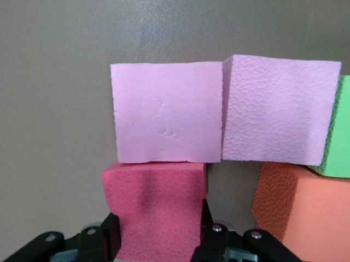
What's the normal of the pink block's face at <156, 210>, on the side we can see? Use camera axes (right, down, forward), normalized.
x=0.02, y=0.16, z=-0.99
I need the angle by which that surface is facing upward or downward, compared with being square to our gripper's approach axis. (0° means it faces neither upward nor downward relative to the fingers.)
downward by 3°
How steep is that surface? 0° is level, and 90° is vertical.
4°
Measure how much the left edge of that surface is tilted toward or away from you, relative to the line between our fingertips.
toward me by 1°
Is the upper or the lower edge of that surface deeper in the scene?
the lower edge
